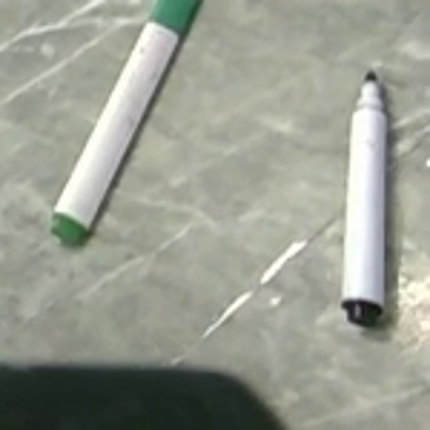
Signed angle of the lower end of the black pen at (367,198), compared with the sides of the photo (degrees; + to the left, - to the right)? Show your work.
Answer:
Ends: lower (362,326); upper (372,73)
Result: 2
